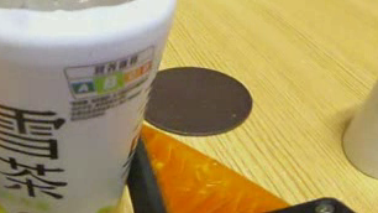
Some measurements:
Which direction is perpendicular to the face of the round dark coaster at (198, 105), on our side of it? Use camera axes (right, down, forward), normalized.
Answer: [0.14, -0.75, -0.65]
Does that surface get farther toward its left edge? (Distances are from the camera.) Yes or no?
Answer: no
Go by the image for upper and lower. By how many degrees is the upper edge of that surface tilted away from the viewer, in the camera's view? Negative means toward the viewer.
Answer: 49
